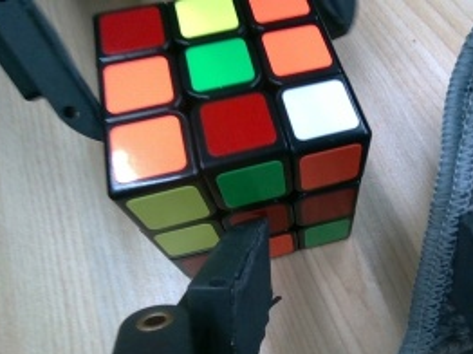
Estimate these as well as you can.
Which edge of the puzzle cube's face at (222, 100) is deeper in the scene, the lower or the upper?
the upper edge
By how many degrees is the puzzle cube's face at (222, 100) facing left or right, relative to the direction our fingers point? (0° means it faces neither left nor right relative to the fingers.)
left by 1°
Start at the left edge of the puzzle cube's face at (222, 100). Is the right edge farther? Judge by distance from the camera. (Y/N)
N
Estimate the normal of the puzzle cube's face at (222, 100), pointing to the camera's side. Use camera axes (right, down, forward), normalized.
x=-0.20, y=-0.53, z=-0.83
